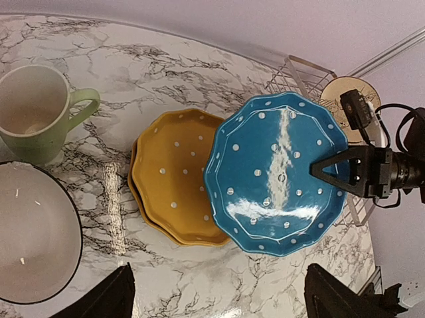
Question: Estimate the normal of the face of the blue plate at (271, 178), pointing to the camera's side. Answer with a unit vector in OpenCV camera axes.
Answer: (0.17, 0.05, -0.98)

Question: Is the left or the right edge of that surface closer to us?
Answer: The left edge

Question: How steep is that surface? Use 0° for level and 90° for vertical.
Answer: 33°

